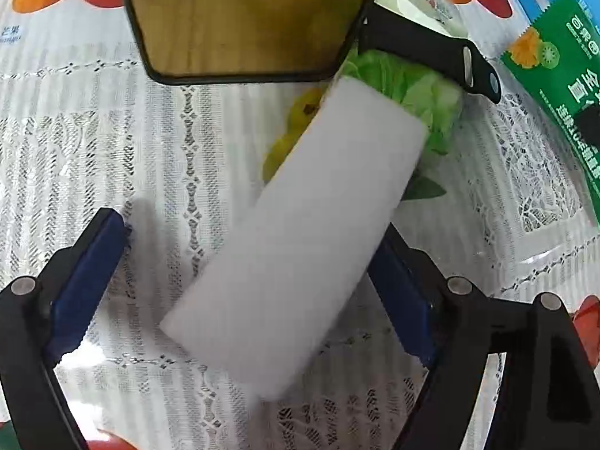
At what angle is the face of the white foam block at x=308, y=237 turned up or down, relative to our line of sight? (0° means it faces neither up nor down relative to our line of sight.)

Up by 9°.

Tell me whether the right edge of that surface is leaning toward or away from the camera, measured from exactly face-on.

Away.

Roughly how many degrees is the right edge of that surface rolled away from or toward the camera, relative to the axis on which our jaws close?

Away by 1°.

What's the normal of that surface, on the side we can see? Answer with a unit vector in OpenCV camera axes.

[0.19, -0.18, -0.97]

